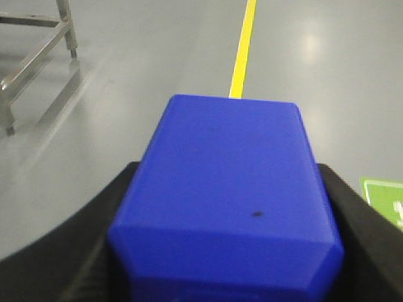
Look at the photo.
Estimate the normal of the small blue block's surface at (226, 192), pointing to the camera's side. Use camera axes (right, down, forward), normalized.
[-0.01, -0.88, -0.47]
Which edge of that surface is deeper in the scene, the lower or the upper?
the upper edge
